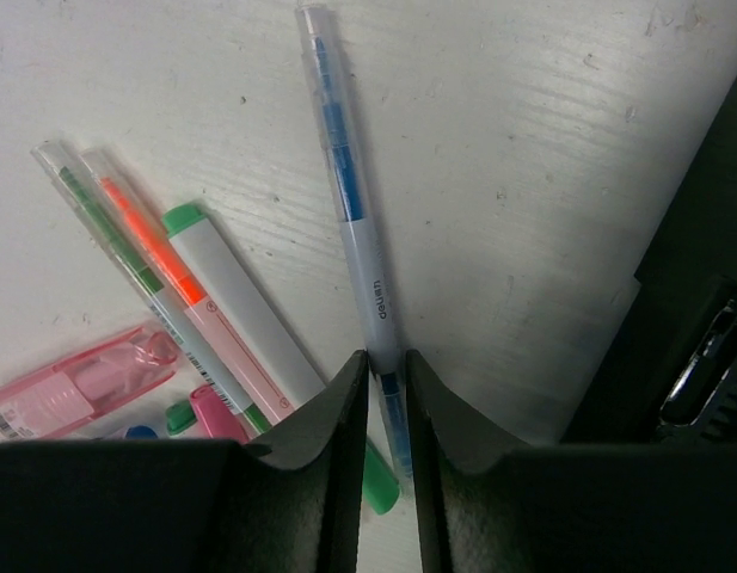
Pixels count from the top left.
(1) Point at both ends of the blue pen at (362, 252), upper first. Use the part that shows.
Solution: (311, 5) and (408, 477)
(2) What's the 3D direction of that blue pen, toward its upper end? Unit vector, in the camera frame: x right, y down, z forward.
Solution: x=-0.19, y=-0.94, z=-0.27
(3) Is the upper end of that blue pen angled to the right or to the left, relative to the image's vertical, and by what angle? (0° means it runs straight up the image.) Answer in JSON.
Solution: {"direction": "left", "degrees": 12}
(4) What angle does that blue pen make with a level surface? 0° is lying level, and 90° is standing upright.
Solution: 3°
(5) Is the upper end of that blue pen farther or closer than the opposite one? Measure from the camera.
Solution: closer
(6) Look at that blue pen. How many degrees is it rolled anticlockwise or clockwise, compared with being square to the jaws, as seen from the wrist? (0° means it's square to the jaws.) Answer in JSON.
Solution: {"direction": "anticlockwise", "degrees": 12}
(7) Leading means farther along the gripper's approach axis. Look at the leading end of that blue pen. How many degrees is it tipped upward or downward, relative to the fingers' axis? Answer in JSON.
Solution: {"direction": "up", "degrees": 57}
